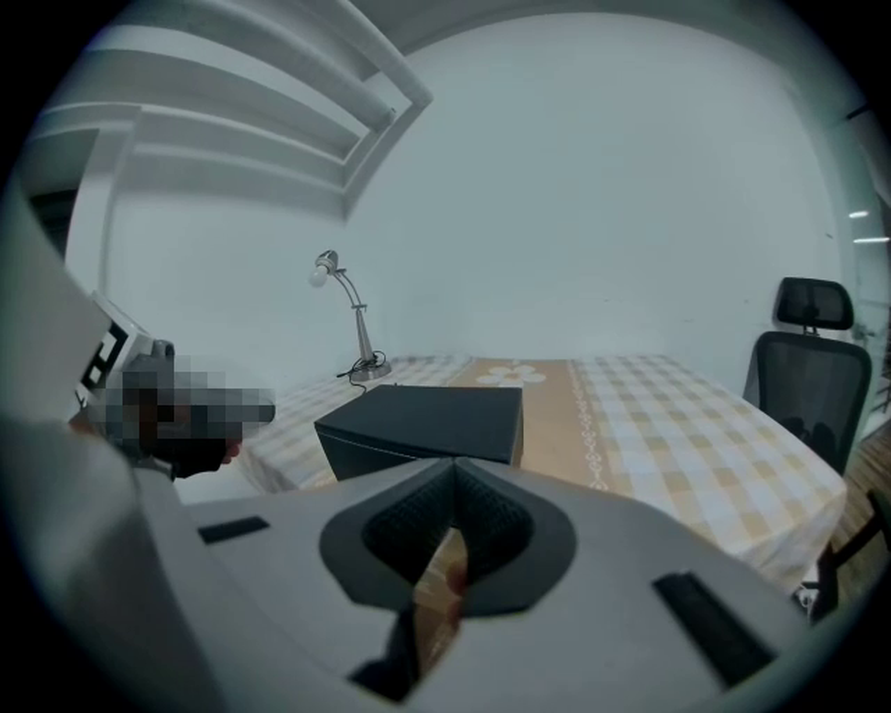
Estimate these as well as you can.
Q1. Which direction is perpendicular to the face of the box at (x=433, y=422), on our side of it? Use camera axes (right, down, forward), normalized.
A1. x=-0.13, y=-0.96, z=-0.23

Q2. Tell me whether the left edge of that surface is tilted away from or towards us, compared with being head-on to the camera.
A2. Away from us

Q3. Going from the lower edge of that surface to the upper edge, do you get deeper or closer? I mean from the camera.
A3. Deeper

